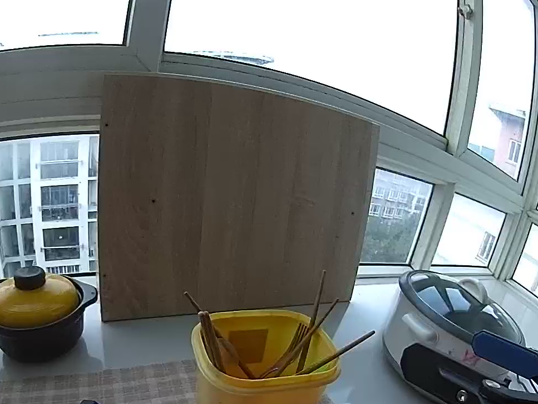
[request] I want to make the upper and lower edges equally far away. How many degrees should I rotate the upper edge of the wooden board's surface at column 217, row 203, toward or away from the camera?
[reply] Turn it away from the camera by 9 deg
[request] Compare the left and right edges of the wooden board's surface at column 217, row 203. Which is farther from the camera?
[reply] The right edge
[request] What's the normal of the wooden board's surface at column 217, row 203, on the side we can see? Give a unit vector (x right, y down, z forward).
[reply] [0.48, 0.15, -0.86]
